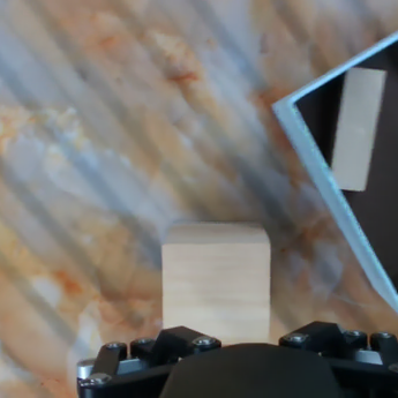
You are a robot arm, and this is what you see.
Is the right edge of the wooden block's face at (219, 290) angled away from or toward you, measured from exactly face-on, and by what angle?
0 degrees
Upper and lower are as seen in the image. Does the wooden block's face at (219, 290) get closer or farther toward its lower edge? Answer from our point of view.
farther
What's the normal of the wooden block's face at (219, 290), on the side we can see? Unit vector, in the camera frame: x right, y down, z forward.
[-0.04, 0.18, -0.98]
